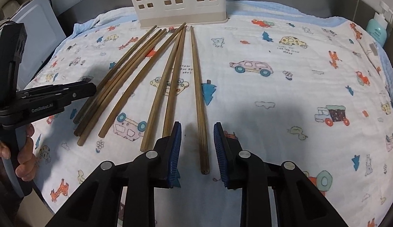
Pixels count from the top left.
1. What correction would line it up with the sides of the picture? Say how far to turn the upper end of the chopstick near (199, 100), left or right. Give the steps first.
Ends: upper (192, 26); lower (206, 174)
Result: turn it 5 degrees right
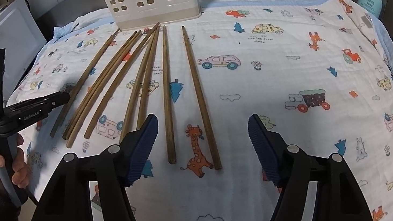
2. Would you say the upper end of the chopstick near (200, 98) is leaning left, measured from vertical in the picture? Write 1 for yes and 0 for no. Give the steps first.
Ends: upper (182, 25); lower (218, 169)
Result: 1
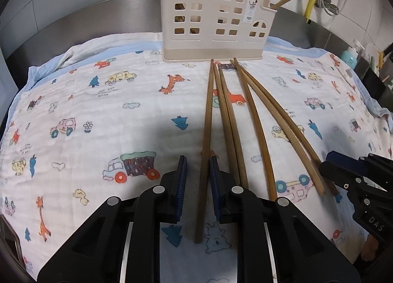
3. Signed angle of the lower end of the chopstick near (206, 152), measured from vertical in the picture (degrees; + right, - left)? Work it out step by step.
Ends: lower (198, 243); upper (211, 59)
Result: -4
